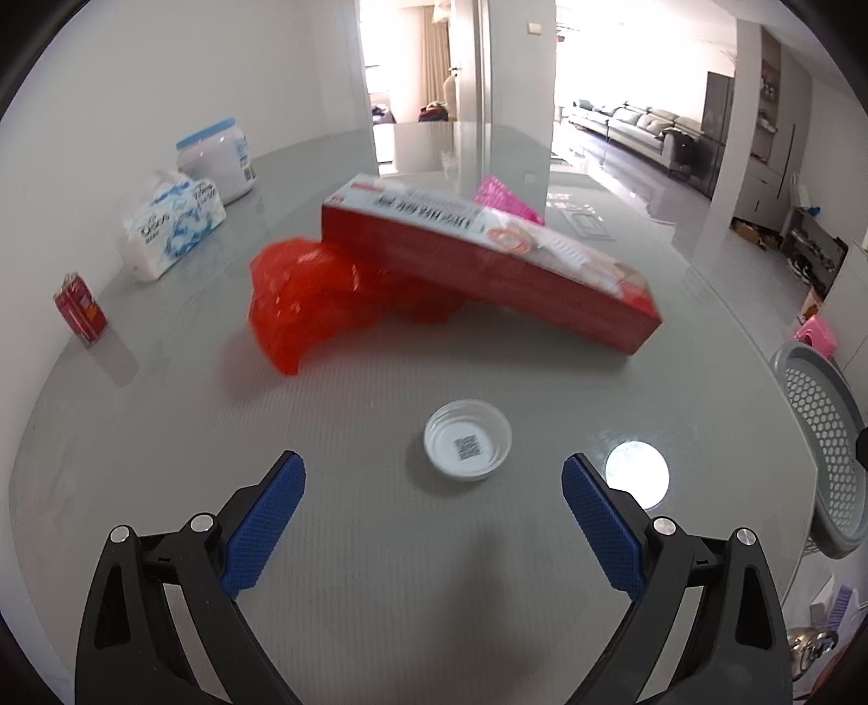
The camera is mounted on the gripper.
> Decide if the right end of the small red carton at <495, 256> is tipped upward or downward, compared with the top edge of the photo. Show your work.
Ends: right <658, 327>; left <322, 207>
Result: down
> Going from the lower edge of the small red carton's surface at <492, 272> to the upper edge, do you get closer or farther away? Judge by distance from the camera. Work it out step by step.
Normal (right, down, forward): [-0.20, 0.70, -0.68]
Result: closer
